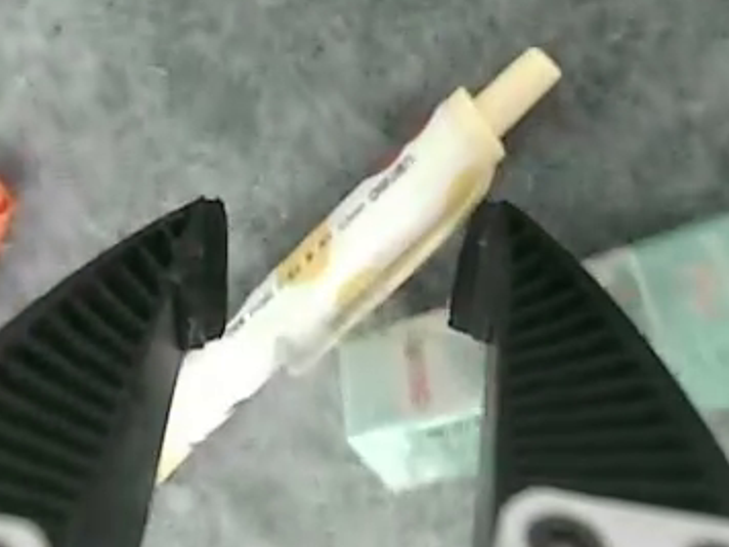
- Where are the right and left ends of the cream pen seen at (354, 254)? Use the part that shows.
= (551, 60) and (144, 462)
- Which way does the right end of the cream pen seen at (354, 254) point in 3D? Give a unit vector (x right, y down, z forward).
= [0.67, -0.64, -0.38]
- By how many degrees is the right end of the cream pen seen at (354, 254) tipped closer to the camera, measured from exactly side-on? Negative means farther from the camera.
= 24
